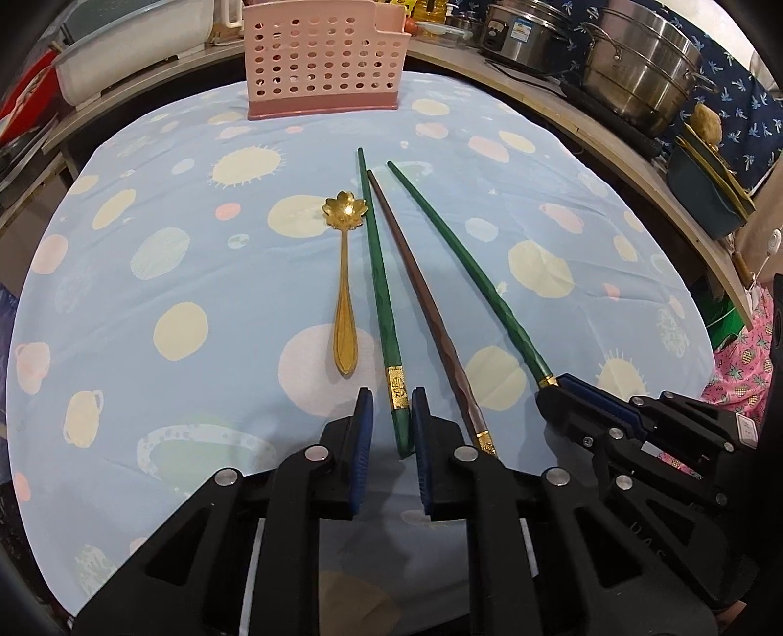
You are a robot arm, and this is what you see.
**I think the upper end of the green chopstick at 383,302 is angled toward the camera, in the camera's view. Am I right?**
No

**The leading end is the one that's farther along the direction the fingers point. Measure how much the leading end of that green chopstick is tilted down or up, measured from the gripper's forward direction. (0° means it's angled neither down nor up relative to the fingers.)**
45 deg up

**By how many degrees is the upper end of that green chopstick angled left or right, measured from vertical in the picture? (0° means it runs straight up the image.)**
9 deg left

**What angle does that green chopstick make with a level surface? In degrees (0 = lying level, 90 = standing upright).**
0 deg

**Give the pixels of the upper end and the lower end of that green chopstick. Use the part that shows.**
360,147 and 407,457

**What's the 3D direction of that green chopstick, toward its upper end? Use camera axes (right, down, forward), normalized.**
(-0.14, -0.86, 0.49)

